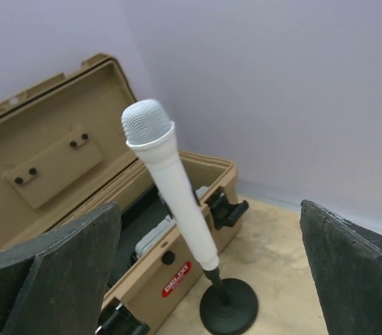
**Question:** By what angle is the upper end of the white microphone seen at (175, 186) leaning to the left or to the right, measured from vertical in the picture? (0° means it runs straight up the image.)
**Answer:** to the left by 24°

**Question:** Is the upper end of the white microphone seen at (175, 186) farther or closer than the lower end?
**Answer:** closer

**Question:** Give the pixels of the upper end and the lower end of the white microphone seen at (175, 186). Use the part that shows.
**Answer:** (138, 101) and (213, 270)

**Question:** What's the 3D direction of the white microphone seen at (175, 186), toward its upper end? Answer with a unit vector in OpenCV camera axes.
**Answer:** [-0.31, -0.79, -0.52]

